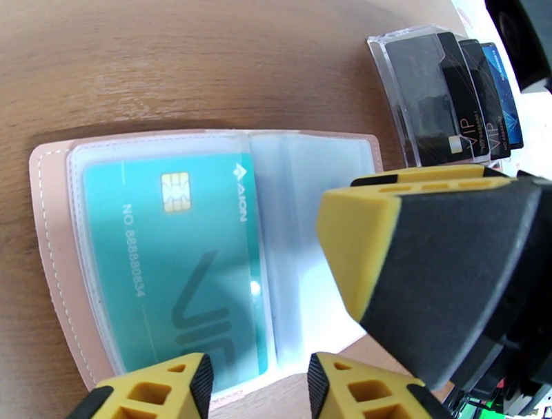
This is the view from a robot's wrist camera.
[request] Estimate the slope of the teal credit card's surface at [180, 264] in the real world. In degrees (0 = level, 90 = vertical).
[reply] 1°
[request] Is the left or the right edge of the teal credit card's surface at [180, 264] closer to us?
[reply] Left
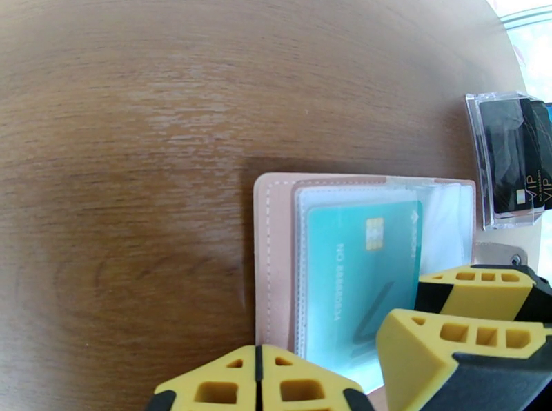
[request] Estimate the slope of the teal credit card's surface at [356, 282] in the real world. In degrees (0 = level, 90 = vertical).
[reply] 6°
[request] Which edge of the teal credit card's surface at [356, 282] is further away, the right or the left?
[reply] Right
